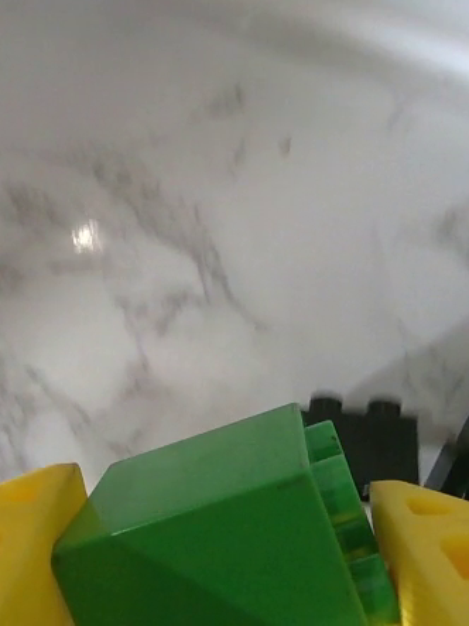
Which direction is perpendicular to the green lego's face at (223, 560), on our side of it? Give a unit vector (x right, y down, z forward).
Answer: x=0.00, y=0.15, z=-0.99
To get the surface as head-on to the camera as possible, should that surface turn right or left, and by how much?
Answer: Turn it right by 1°
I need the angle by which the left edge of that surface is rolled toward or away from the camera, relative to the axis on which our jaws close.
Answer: 0°
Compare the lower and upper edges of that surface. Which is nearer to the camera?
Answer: Upper
